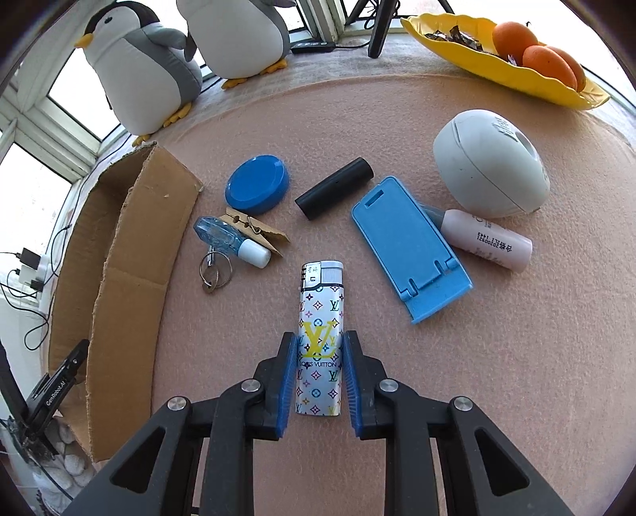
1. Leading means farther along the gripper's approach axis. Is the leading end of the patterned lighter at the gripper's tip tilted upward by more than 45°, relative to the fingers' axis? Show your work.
Ends: upper (323, 260); lower (318, 416)
Axis, lower to upper (right, down, forward): [0.04, -0.93, 0.35]
Fingers: [0.00, -0.19, 0.98]
Result: Yes.
